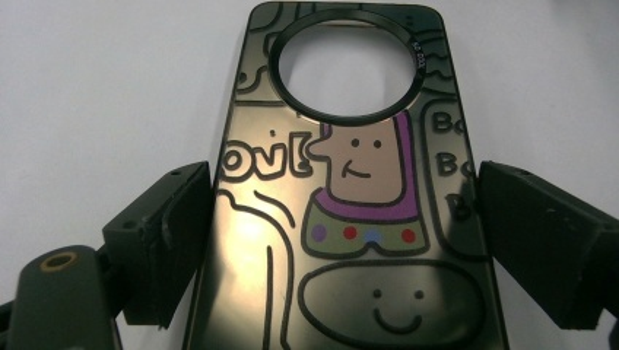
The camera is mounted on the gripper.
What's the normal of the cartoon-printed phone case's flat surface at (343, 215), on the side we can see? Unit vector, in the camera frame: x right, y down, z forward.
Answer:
[-0.02, -0.44, -0.90]
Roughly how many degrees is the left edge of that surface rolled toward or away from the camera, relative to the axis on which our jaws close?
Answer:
away by 1 degree
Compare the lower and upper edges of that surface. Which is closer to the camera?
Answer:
lower
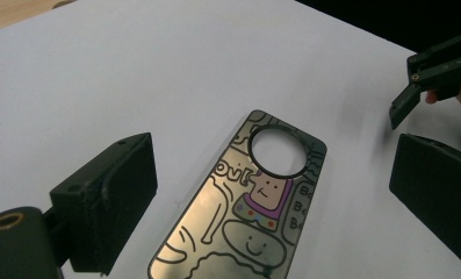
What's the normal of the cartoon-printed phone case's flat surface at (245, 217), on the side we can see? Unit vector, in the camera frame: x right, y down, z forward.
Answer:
[0.16, -0.59, -0.80]
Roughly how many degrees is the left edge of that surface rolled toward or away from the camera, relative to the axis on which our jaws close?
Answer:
toward by 12 degrees
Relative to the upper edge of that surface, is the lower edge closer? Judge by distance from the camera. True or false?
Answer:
true
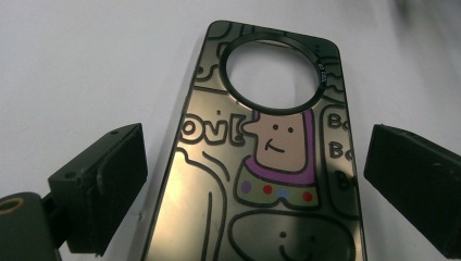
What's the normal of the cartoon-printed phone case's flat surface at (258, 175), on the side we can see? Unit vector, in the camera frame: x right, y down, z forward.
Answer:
[0.09, -0.48, -0.87]
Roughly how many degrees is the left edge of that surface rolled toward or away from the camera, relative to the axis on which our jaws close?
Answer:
toward by 5 degrees
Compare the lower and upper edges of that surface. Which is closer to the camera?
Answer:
lower
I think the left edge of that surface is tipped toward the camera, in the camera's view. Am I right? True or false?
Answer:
true
